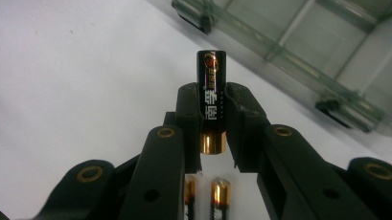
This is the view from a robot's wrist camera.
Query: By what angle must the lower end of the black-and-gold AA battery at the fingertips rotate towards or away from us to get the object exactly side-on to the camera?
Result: turn it 7° towards us
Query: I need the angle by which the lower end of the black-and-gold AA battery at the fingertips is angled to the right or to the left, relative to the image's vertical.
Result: 1° to the right
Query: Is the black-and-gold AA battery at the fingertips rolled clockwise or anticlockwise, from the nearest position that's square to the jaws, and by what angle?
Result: 2° anticlockwise
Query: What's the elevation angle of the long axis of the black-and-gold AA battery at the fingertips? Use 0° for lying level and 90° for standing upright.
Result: 8°
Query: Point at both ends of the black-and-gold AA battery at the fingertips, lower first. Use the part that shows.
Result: column 213, row 153 and column 211, row 50
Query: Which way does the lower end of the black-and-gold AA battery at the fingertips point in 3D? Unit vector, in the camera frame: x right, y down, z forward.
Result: (0.03, 0.99, 0.16)
